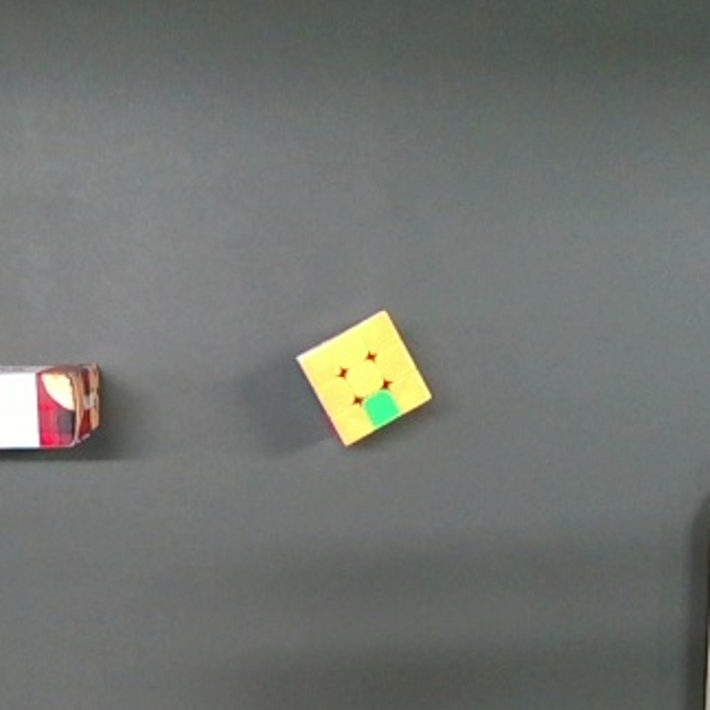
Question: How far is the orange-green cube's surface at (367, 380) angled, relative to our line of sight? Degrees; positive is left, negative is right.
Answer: -11

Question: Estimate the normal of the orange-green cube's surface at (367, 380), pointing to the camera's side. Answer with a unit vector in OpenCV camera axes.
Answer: x=0.17, y=-0.03, z=-0.99

